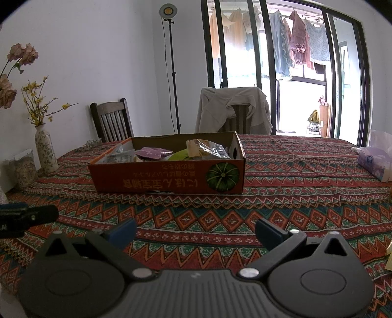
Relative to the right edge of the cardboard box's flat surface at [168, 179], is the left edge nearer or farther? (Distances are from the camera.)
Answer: Farther
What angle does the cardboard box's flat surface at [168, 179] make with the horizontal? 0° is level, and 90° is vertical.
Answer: 87 deg
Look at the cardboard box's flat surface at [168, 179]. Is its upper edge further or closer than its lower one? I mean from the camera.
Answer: Closer
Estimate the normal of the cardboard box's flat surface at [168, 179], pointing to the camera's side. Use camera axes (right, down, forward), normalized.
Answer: x=-0.12, y=0.40, z=-0.91
